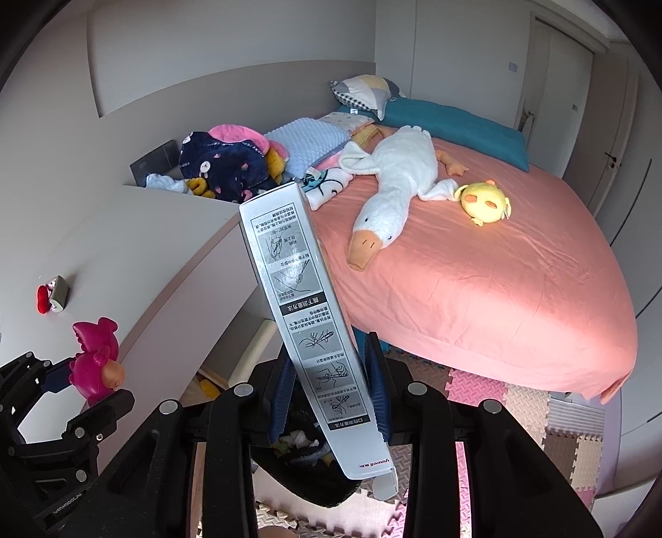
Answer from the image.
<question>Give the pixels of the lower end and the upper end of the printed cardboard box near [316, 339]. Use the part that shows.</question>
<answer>[372, 483] and [267, 189]</answer>
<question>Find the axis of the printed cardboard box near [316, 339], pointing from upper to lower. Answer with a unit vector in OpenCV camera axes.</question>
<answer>(0.31, 0.95, 0.00)</answer>
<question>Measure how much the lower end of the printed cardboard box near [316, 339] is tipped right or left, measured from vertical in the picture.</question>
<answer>Right by 20 degrees.</answer>
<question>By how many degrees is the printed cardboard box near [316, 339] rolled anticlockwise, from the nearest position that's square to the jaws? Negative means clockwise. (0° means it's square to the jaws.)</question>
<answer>19</answer>
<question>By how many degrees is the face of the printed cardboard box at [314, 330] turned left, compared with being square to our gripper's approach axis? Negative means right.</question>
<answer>4</answer>
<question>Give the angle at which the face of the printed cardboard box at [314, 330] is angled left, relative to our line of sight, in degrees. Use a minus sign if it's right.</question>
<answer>8</answer>
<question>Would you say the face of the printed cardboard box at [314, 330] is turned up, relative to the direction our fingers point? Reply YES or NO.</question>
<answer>YES</answer>
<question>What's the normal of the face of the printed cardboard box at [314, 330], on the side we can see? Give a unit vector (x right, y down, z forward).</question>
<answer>(-0.07, 0.02, -1.00)</answer>
